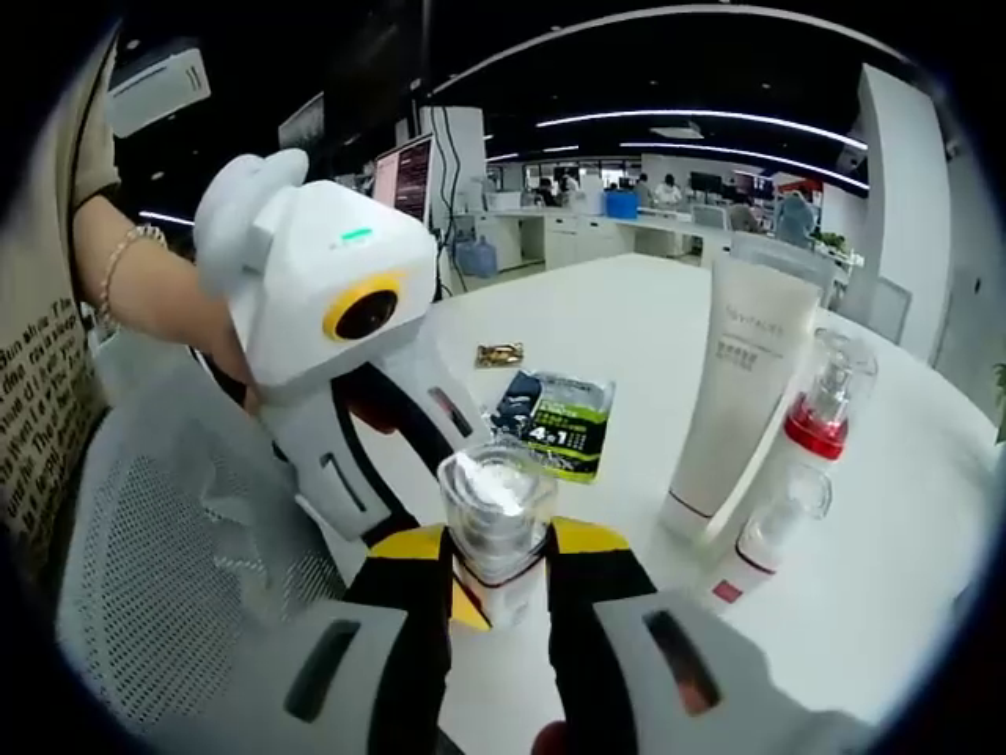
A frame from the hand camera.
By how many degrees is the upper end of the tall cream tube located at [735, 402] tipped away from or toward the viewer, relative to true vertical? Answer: away by 4 deg
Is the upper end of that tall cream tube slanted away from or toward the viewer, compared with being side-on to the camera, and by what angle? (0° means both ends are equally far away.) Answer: toward by 30 deg
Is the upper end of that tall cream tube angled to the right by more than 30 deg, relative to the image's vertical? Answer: no
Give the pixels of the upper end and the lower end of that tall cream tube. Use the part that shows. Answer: [763, 264] and [680, 532]
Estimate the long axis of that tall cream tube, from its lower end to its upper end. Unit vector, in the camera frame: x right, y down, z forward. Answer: [-0.04, -0.89, -0.45]
